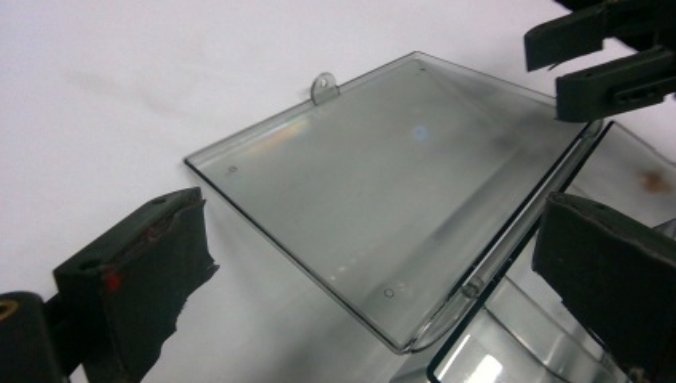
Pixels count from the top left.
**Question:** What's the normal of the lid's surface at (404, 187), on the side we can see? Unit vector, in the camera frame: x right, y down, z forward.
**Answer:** [0.23, -0.55, -0.80]

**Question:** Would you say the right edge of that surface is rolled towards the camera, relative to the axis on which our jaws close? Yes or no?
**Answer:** No.

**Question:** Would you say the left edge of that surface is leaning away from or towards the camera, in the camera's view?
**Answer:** Towards.

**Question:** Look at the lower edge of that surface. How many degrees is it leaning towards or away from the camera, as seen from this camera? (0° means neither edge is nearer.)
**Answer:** 37° towards.

